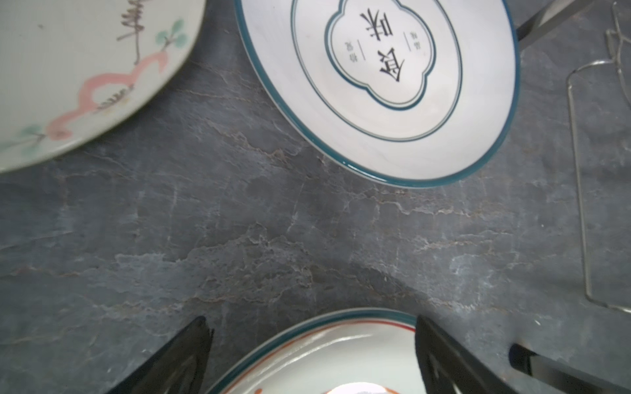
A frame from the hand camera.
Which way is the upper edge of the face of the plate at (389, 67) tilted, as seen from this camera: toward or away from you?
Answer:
Away from me.
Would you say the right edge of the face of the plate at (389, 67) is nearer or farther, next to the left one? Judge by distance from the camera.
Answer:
Farther.
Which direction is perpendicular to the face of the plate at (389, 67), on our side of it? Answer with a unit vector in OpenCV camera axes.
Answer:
[0.27, -0.15, -0.95]
